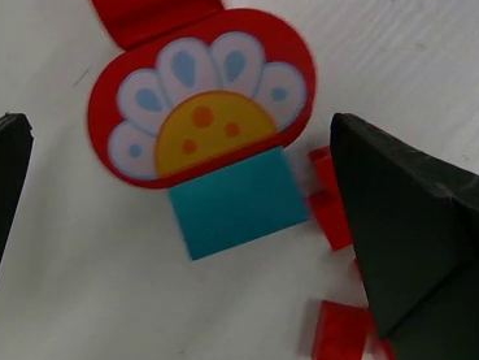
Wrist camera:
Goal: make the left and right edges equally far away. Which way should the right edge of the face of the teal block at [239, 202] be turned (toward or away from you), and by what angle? turn it away from me by 2°
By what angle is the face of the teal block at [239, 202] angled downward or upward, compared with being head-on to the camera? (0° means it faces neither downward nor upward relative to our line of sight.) down by 5°
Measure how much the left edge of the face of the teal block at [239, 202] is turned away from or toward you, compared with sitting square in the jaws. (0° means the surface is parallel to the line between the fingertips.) away by 6°
